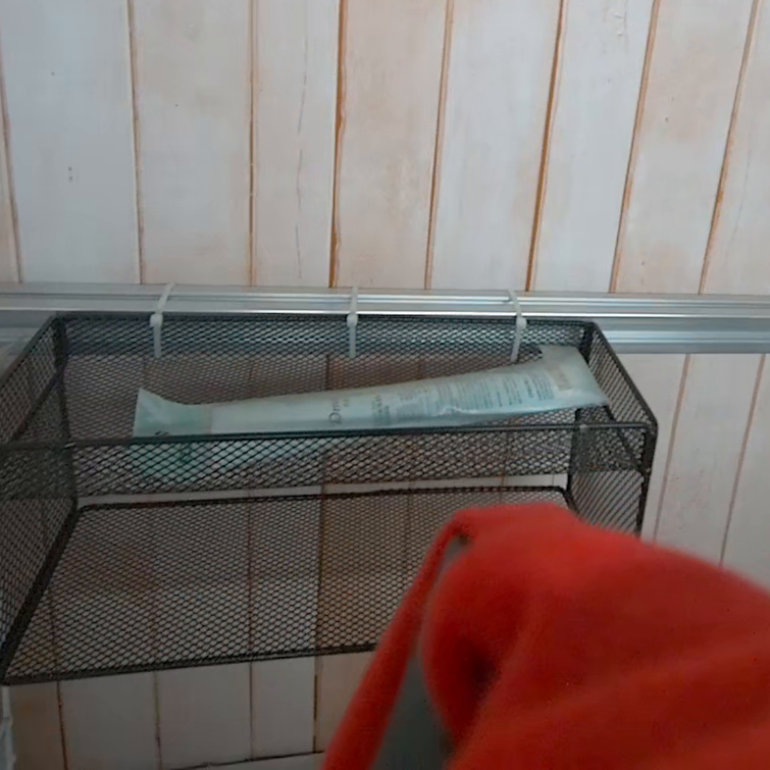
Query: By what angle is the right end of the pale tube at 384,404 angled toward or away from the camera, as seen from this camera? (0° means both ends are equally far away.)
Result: 7 degrees away
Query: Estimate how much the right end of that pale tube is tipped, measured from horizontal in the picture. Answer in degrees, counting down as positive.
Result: -6
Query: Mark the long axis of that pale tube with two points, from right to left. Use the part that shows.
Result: 606,382 and 133,429
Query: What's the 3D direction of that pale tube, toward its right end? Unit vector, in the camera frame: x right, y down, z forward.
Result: x=0.99, y=-0.06, z=0.11
